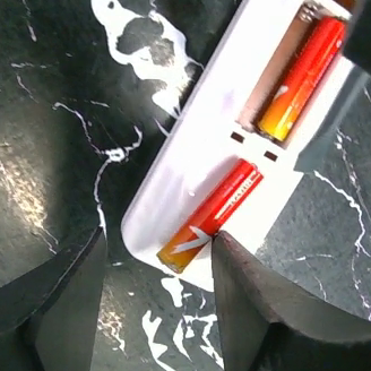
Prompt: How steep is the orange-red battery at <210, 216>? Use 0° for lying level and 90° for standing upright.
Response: 7 deg

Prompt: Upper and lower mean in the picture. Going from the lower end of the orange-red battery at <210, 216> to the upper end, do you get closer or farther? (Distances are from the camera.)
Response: closer

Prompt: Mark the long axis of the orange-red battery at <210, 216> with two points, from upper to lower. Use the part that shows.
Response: <255, 166> and <166, 265>

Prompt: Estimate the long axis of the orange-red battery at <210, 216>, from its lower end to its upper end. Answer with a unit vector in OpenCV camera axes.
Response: [0.64, -0.74, -0.20]

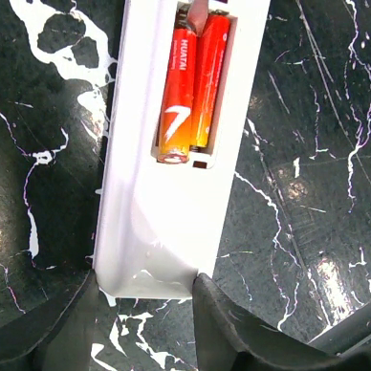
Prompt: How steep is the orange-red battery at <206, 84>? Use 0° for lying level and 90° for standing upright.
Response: 0 deg

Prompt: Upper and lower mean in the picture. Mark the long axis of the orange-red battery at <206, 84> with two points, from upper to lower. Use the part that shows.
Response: <216, 14> and <198, 146>

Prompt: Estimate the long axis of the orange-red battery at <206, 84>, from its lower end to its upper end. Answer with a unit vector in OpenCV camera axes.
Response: [0.13, -0.99, -0.11]

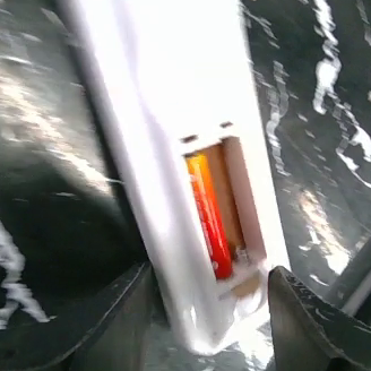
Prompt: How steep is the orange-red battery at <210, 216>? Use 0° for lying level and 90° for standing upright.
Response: 1 deg

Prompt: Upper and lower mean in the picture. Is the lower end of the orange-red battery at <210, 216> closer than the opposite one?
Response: no

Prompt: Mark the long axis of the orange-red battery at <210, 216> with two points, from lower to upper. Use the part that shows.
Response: <226, 278> and <194, 154>

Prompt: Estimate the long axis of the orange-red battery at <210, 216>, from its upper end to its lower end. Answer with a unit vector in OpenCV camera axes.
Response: [0.25, 0.92, 0.30]

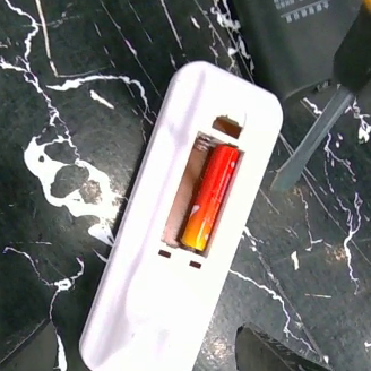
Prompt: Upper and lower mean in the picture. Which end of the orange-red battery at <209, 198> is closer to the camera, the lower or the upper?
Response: lower

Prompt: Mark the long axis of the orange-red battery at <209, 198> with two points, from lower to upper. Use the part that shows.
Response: <191, 248> and <228, 145>

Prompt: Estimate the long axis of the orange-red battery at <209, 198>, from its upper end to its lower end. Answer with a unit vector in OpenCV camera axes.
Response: [-0.33, 0.93, -0.15]

